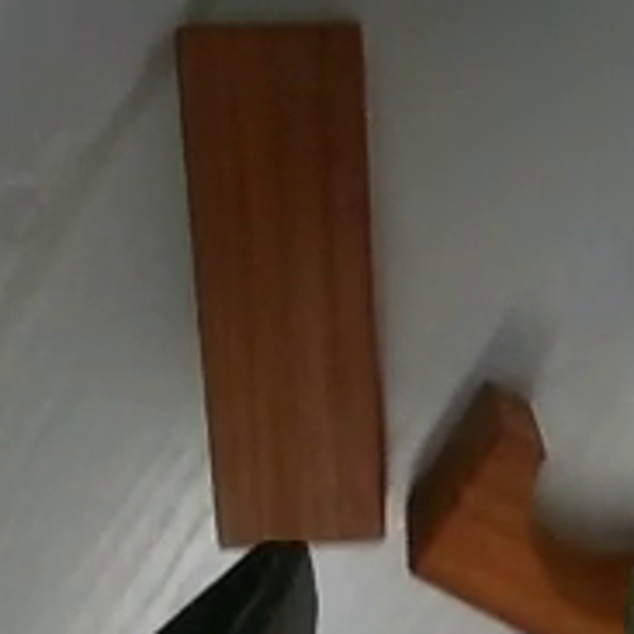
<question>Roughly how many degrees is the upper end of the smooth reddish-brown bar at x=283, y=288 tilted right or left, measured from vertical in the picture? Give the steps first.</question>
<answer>Ends: upper x=269, y=23; lower x=296, y=545
Result: 3° left</answer>
